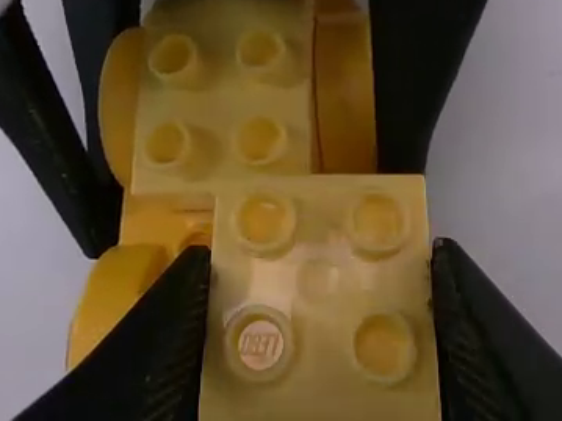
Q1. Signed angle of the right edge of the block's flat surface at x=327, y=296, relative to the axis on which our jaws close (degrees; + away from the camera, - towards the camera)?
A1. -4

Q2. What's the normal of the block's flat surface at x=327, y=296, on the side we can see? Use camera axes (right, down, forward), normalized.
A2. [-0.13, -0.22, -0.97]

